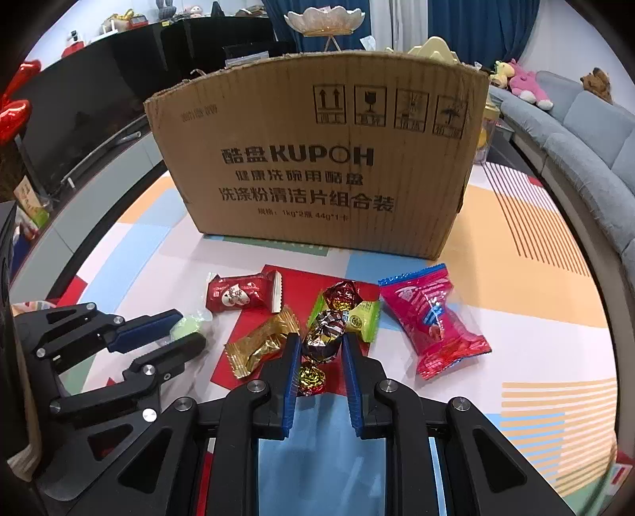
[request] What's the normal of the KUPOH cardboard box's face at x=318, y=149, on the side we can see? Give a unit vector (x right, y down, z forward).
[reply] [-0.23, 0.77, -0.60]
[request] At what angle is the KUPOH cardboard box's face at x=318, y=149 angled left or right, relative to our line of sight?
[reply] left by 15°
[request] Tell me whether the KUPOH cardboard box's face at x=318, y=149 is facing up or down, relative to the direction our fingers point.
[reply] down
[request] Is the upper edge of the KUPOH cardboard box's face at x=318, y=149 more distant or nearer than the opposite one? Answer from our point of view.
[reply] nearer
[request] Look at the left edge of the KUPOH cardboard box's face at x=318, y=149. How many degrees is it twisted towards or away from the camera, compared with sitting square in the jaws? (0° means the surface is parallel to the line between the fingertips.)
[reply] away by 13°
